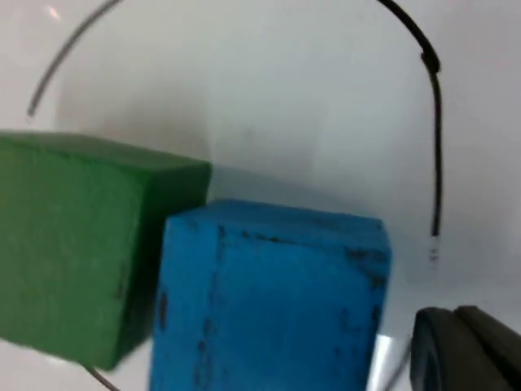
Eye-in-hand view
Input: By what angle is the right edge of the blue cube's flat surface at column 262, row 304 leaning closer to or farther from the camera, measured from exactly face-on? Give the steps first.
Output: Normal (right, down, forward): x=-0.21, y=0.05, z=-0.98
Result: Closer to the camera by 12°.
